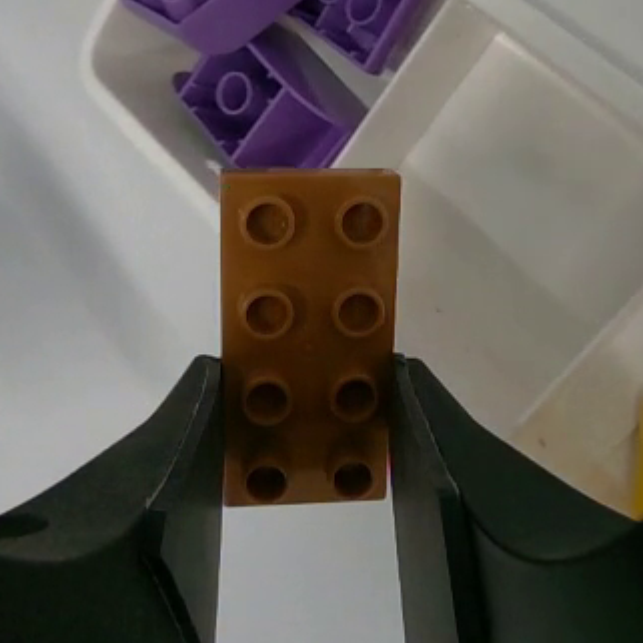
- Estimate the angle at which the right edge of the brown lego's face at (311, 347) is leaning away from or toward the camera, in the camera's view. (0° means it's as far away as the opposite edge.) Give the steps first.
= Normal (right, down, forward): (0.11, 0.28, -0.95)
Result: 6 degrees away
